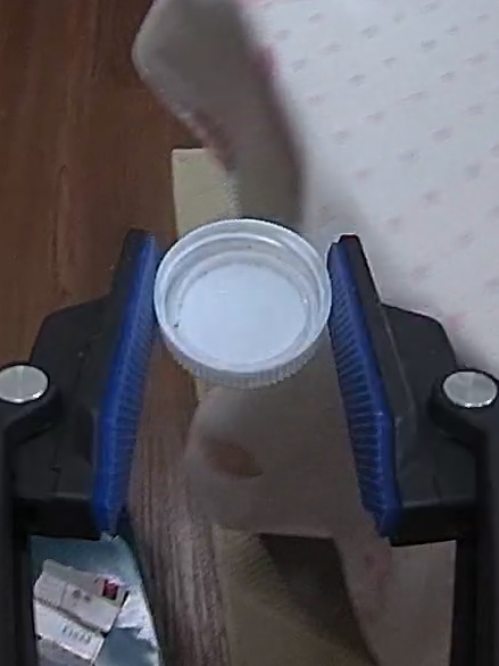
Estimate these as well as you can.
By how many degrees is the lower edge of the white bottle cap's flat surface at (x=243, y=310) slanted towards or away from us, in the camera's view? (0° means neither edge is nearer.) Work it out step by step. Normal (right, down, forward): (0.02, -0.43, -0.90)
Result: towards us by 27 deg
